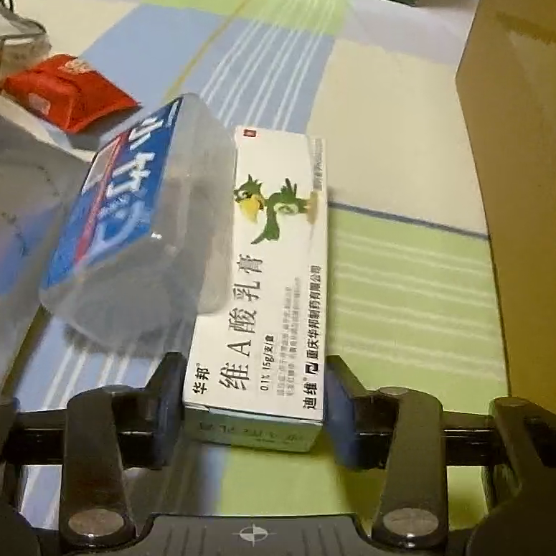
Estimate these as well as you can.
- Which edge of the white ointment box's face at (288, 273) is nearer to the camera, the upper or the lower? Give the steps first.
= Normal (right, down, forward): [0.18, -0.59, -0.79]
Result: Lower
